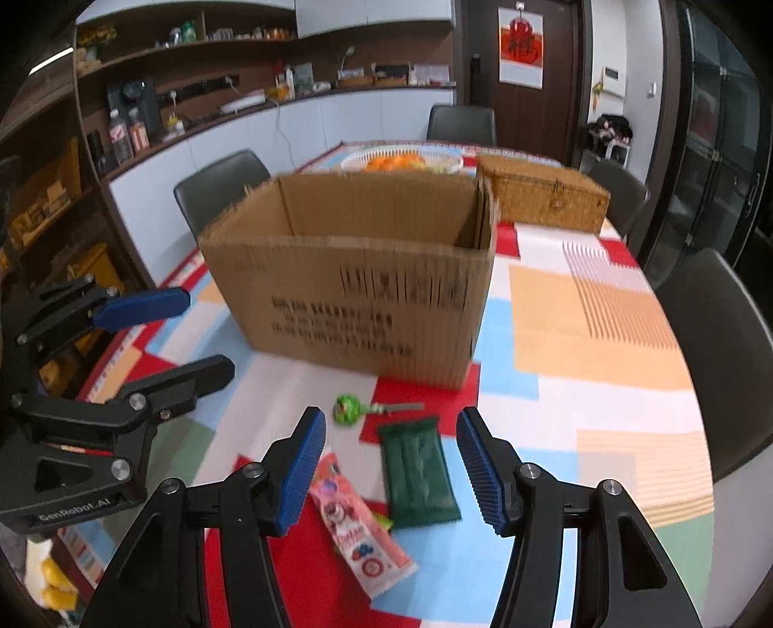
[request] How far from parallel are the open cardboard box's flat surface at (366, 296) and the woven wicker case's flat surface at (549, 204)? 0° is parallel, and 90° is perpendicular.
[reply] 12°
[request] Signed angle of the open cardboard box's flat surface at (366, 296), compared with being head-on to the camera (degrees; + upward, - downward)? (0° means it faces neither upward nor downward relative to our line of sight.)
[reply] -45
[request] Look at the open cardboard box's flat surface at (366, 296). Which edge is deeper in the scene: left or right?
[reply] Left
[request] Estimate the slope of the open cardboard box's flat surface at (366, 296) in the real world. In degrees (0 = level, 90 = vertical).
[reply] 88°
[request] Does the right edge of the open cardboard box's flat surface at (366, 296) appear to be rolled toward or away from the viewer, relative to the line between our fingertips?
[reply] Toward
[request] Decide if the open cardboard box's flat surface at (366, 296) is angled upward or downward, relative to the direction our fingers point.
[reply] Down
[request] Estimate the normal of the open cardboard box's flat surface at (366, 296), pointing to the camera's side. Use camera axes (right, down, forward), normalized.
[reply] [-0.26, 0.71, -0.66]
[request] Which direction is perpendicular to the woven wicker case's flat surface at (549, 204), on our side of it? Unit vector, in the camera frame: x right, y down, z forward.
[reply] [-0.08, 0.67, -0.74]
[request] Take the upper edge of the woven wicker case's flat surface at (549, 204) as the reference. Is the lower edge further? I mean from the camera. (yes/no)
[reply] Yes
